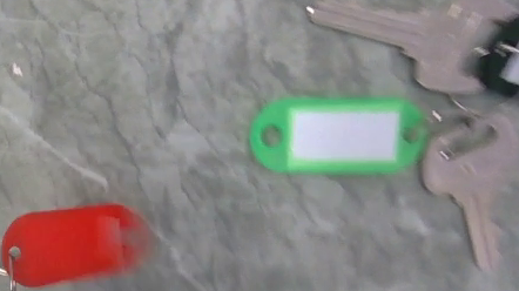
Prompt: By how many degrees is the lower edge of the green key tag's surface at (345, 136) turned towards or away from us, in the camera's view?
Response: Away from us by 5 degrees.

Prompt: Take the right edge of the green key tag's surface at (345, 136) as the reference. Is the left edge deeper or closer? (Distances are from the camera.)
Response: Closer.

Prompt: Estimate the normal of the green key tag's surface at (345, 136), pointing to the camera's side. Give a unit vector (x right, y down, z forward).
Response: [0.32, 0.08, -0.94]

